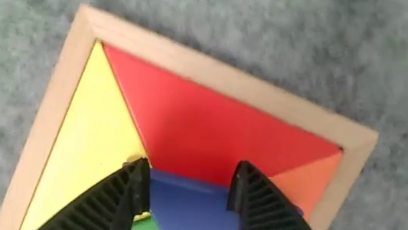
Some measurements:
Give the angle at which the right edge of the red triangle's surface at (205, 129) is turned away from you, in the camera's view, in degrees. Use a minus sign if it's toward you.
6
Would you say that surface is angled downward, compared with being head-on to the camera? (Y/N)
Y
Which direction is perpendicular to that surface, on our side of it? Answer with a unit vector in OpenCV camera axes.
[0.10, 0.17, -0.98]
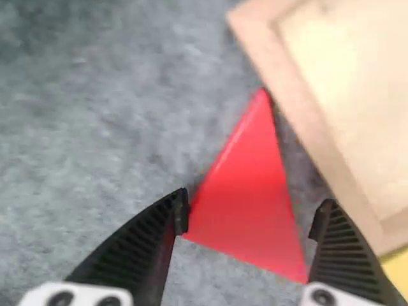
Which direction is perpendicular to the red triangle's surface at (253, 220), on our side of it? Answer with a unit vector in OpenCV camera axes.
[-0.03, 0.38, -0.92]
